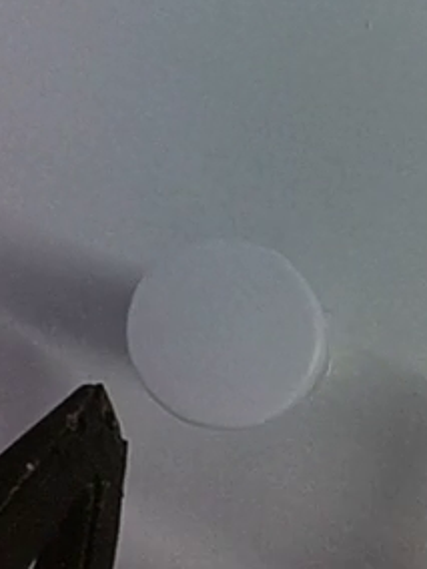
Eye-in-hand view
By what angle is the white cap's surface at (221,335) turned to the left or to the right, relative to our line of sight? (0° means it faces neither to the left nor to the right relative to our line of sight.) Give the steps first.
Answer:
Normal (right, down, forward): x=-0.13, y=-0.10, z=-0.99
Result: 7° left
